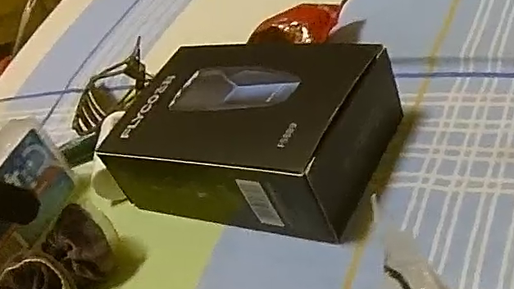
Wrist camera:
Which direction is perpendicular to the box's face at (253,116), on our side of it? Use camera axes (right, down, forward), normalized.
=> [-0.41, -0.68, -0.61]
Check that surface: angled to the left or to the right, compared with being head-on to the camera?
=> left
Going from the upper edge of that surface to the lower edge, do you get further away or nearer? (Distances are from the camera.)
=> nearer
